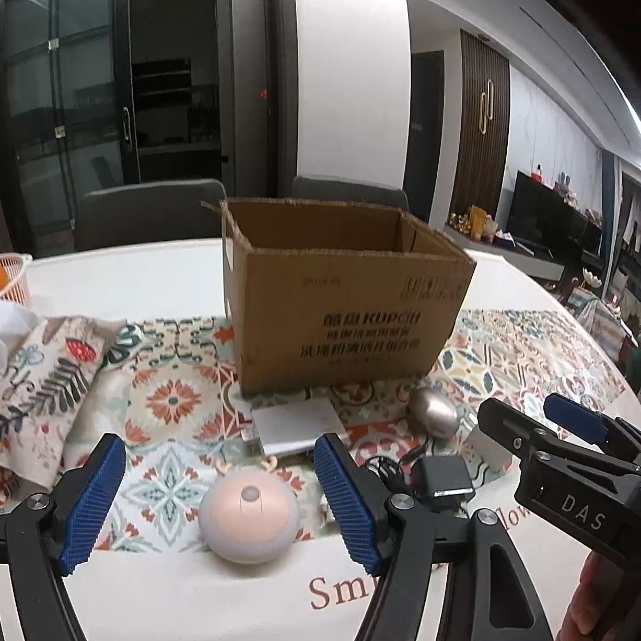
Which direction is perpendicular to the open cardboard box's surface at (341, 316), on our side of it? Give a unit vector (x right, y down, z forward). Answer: [0.31, 0.59, -0.74]
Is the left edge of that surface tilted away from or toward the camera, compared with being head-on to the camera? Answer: toward the camera
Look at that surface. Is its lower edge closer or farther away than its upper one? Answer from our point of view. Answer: farther away
